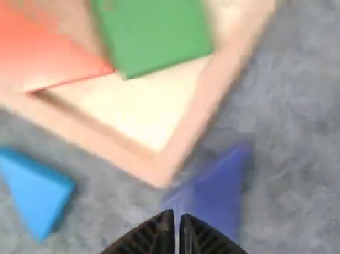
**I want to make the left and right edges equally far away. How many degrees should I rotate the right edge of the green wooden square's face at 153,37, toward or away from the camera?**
turn it 2 degrees away from the camera

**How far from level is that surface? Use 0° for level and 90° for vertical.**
3 degrees

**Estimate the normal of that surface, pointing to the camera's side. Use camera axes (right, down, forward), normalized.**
[0.00, 0.23, -0.97]

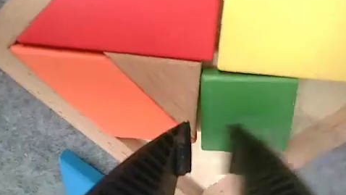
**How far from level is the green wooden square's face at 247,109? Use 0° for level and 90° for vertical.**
3 degrees

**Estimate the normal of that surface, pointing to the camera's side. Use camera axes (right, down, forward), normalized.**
[-0.08, 0.54, -0.83]

